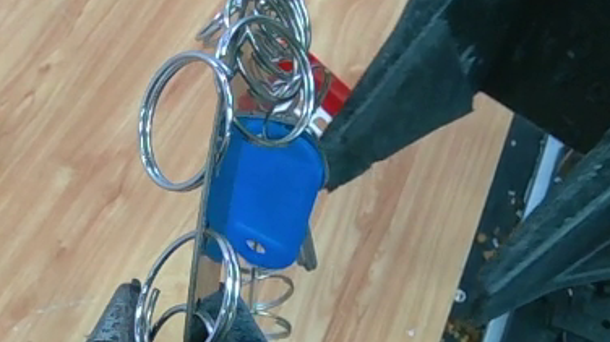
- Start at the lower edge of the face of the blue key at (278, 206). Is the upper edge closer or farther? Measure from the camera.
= Closer.
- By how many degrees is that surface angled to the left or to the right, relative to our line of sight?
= 37° right.
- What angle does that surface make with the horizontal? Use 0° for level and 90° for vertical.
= 64°.
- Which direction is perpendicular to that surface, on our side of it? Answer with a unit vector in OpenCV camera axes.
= x=0.59, y=0.35, z=-0.73
